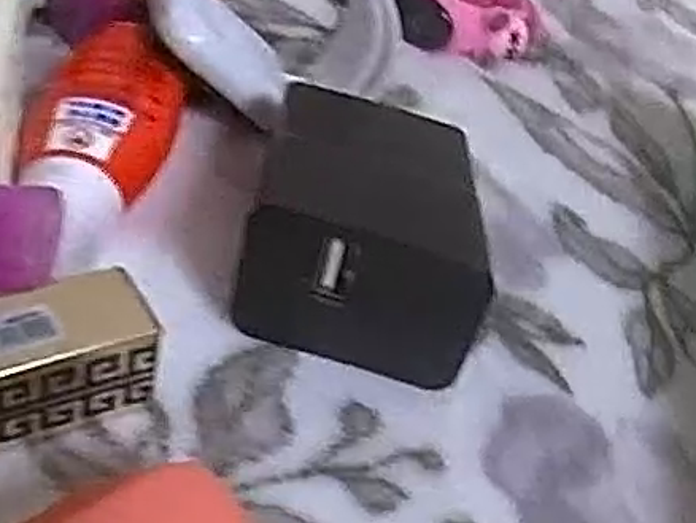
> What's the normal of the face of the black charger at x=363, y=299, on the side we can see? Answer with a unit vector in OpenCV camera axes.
[-0.05, 0.54, -0.84]
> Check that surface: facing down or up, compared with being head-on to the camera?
Down.
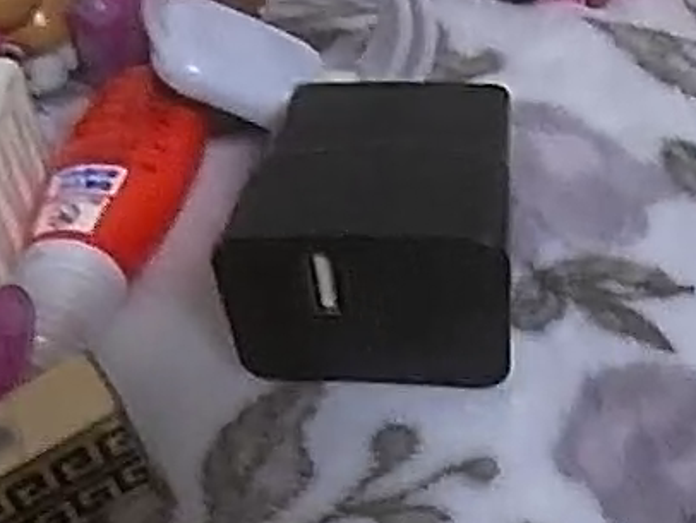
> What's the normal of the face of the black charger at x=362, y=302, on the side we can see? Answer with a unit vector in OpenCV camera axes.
[-0.16, 0.55, -0.82]
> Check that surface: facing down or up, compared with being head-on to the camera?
Down.
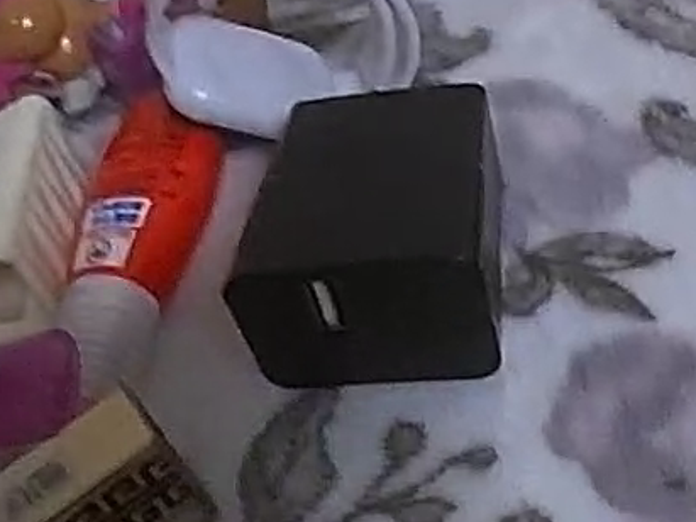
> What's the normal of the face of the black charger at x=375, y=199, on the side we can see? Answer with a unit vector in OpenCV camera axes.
[-0.22, -0.70, -0.68]
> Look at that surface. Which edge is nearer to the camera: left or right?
Right.
